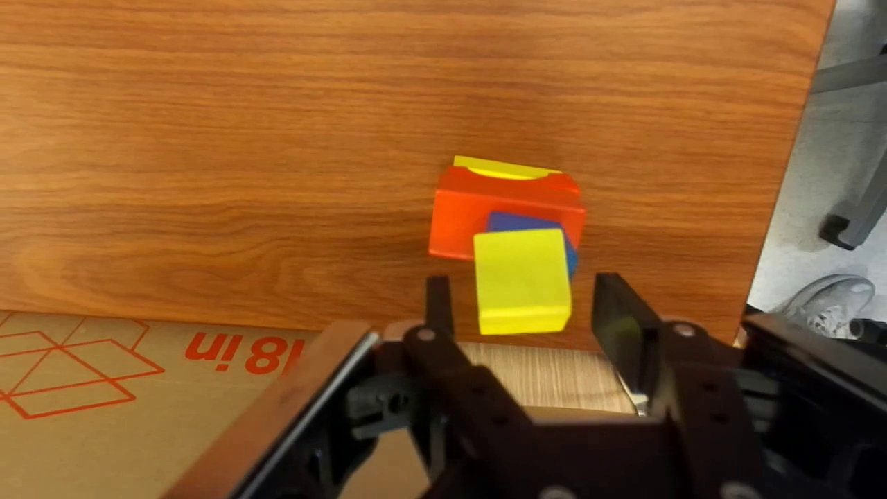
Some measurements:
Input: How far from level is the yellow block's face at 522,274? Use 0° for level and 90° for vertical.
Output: 47°.
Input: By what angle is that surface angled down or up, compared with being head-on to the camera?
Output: 22° up.
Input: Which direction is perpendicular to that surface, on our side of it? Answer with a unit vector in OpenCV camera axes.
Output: (-0.09, -0.42, -0.90)
